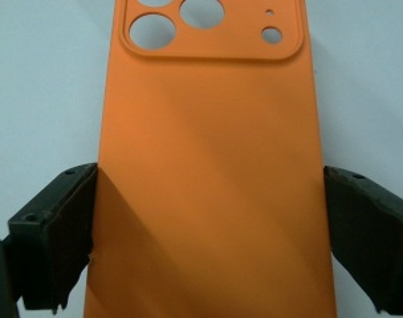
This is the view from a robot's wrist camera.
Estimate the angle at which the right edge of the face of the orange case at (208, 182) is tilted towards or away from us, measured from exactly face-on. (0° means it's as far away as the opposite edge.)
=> 5° away.
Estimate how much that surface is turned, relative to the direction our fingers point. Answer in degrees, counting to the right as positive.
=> -2
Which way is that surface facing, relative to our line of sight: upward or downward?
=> Up.
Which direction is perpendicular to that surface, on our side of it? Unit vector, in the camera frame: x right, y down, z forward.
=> (0.05, -0.23, -0.97)
